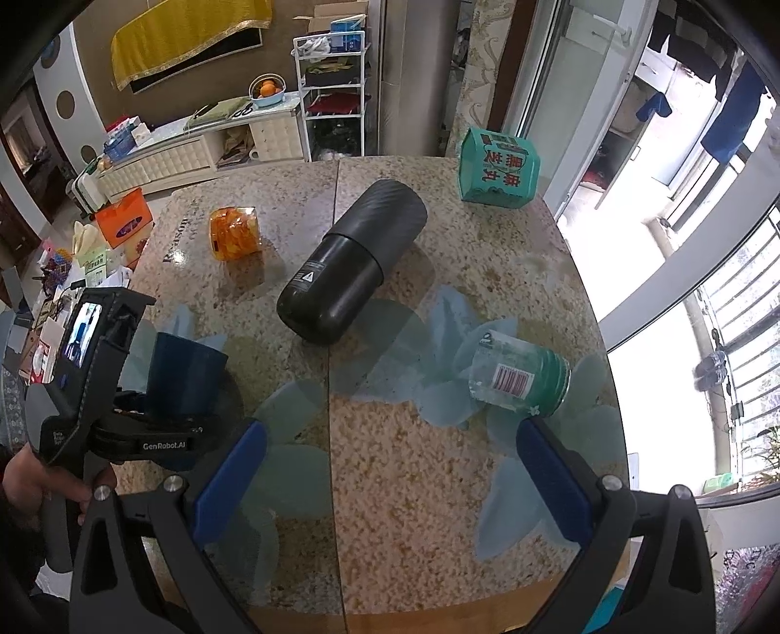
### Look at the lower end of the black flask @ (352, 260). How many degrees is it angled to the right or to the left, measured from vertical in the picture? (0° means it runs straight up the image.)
36 degrees left

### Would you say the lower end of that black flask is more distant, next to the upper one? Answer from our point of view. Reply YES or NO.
NO

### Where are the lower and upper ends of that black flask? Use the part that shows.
(300, 336) and (409, 187)

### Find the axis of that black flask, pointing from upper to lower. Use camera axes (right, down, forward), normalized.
x=-0.48, y=0.81, z=-0.34

